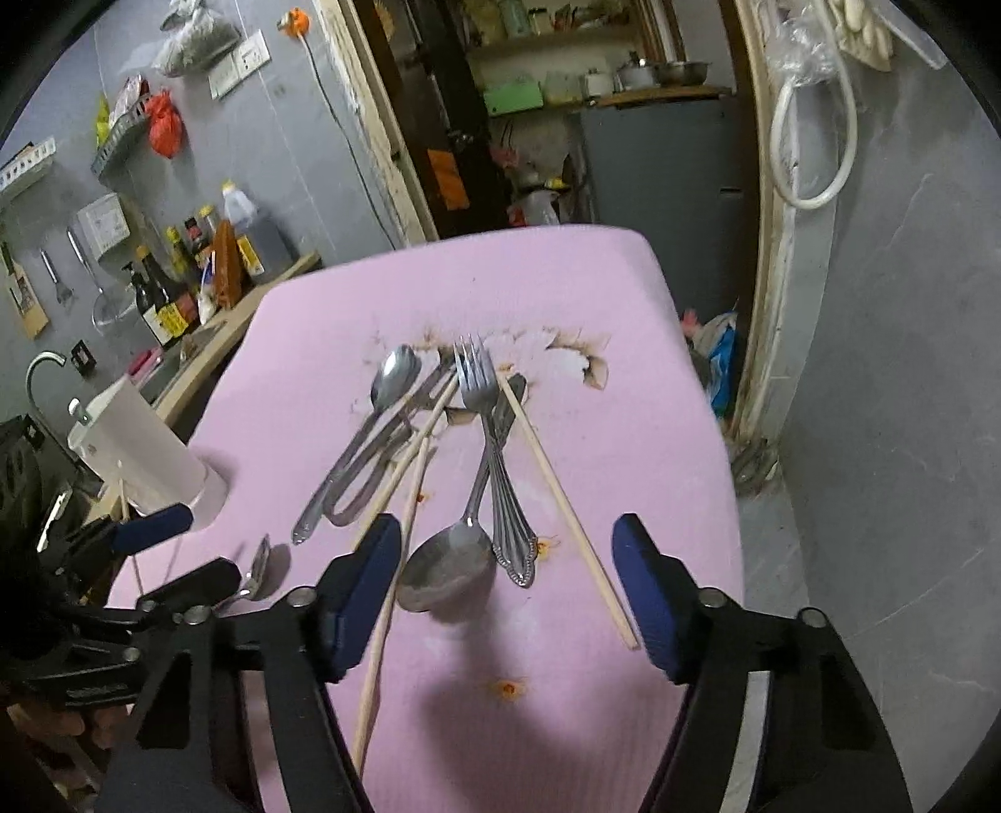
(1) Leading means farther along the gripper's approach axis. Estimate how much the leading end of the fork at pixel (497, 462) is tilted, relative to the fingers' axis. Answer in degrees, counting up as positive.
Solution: 26
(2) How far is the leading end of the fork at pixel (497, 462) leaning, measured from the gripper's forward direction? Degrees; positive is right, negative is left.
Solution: -10
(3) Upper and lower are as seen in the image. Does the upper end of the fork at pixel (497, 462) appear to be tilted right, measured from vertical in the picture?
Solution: no
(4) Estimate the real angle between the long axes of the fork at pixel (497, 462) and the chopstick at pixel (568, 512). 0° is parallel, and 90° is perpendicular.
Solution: 7 degrees
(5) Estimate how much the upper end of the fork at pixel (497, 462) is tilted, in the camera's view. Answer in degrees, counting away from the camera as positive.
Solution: 49
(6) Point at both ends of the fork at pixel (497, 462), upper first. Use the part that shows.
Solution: (470, 337) and (524, 587)
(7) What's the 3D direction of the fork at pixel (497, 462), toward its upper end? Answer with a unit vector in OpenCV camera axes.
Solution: [-0.16, -0.61, 0.78]
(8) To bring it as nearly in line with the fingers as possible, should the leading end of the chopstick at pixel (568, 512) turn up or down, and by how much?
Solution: turn it down by 26 degrees
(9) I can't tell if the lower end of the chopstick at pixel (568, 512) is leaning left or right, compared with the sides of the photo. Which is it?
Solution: right
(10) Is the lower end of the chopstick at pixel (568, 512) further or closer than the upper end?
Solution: closer
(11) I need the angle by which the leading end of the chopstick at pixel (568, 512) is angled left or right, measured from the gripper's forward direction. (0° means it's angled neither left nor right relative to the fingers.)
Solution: left by 18 degrees
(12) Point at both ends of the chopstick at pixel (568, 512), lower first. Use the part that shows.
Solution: (634, 649) and (499, 374)
